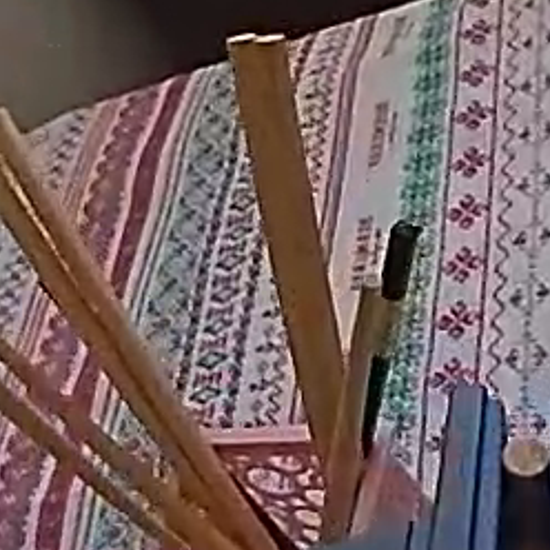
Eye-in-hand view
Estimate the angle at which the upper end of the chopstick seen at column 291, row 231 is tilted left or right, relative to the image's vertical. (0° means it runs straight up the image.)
Left by 12°.

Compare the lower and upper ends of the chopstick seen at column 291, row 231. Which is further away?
The lower end.

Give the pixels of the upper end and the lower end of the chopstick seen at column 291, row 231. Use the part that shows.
column 252, row 33 and column 334, row 427

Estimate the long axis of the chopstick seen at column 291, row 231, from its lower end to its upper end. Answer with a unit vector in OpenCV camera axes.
x=-0.20, y=-0.93, z=-0.31

